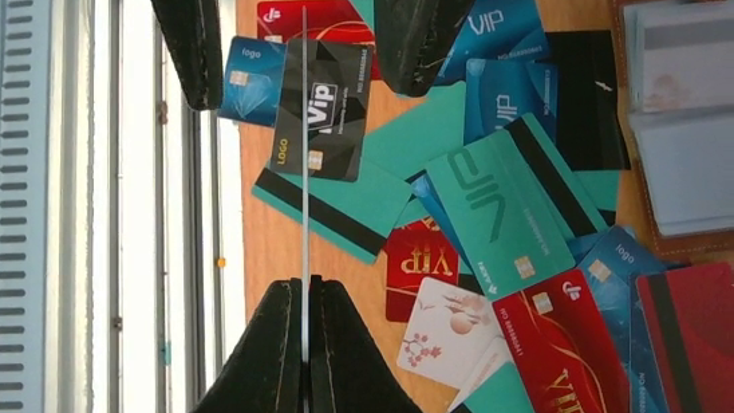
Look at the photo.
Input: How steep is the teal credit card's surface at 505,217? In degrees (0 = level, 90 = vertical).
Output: 4 degrees
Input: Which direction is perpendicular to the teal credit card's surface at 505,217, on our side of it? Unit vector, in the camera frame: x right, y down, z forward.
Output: (0.04, -0.05, -1.00)
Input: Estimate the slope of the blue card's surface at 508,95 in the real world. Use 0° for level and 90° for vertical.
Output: 0 degrees
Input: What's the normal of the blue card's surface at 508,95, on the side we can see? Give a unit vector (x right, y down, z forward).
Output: (0.04, 0.02, -1.00)
